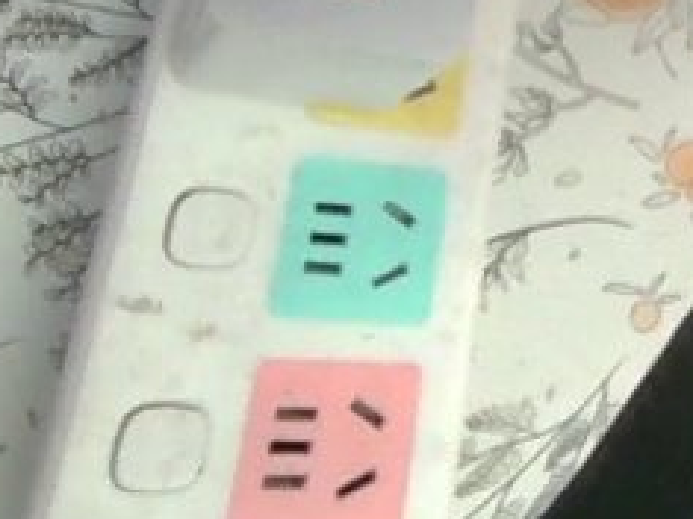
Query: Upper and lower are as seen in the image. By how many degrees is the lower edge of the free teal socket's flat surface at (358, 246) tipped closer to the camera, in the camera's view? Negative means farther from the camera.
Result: 6
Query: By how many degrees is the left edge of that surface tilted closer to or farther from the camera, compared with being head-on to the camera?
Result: 13° closer to the camera
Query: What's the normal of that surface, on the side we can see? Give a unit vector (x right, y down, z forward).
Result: x=0.22, y=-0.09, z=-0.97
